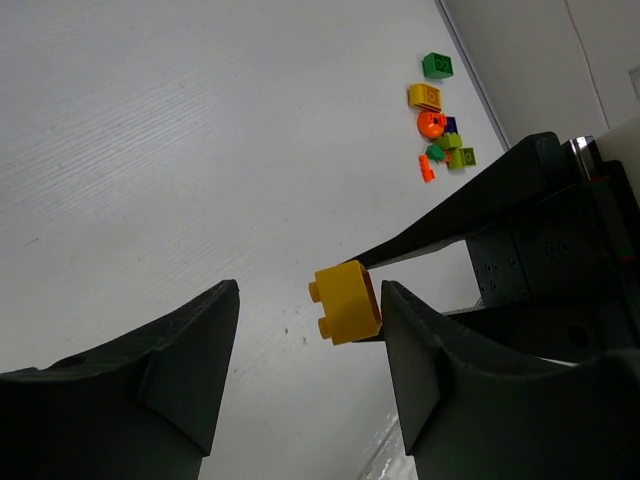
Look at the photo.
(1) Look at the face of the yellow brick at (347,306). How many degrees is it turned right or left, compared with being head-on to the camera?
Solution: Left by 6 degrees
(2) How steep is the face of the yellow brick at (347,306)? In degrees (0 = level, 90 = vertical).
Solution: 44 degrees
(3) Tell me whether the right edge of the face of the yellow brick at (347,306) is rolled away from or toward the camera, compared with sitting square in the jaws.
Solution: Toward the camera
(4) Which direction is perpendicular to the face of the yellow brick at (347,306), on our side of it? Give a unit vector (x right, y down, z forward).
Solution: (-0.16, -0.10, -0.98)
